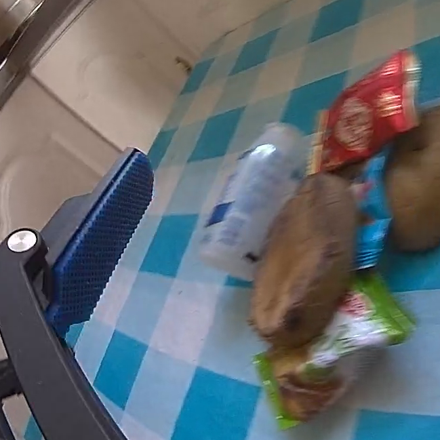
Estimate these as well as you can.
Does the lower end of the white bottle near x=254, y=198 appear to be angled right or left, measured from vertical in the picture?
left
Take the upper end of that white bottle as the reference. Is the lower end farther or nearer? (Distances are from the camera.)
nearer
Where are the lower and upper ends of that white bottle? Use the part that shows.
x=215, y=268 and x=292, y=127
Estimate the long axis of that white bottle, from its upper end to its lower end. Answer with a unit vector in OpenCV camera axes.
[-0.47, 0.82, -0.31]
